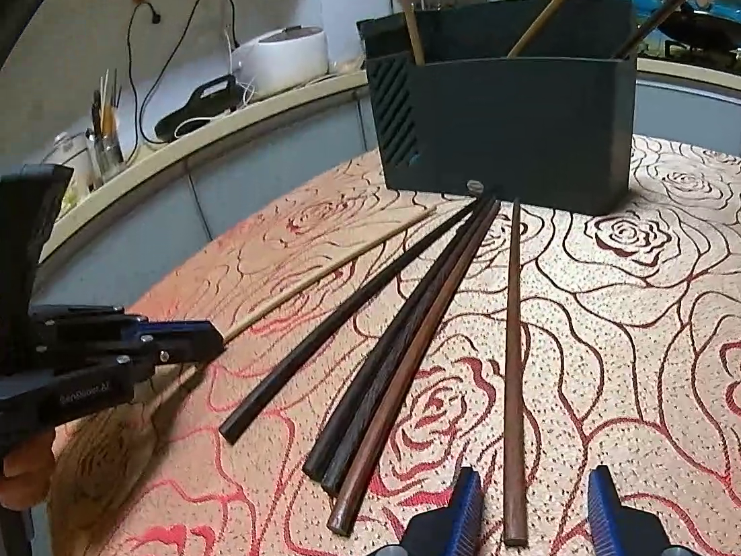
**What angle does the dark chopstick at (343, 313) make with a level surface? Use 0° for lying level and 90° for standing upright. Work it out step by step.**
Ends: left (224, 438); right (478, 203)
Axis, right to left (right, down, forward): (-0.63, 0.52, -0.58)
Up: (-0.26, -0.84, -0.48)
Result: 0°

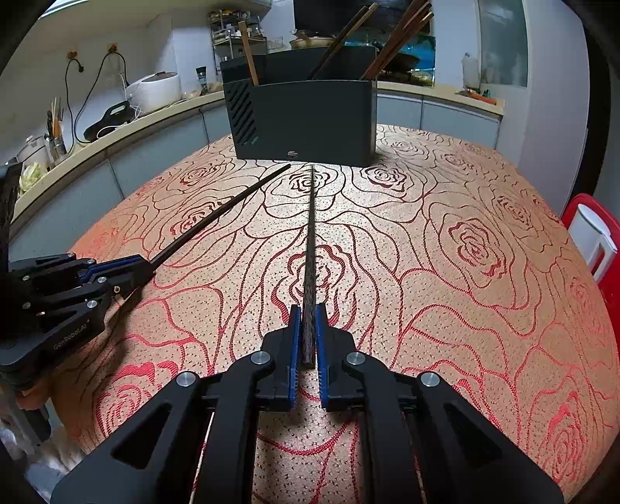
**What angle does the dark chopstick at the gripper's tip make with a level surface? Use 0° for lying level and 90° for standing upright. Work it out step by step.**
Ends: upper (313, 165); lower (307, 369)
Axis, lower to upper (right, down, forward): (0.02, -0.66, 0.75)
Up: (-0.06, -0.74, -0.67)
Result: 1°

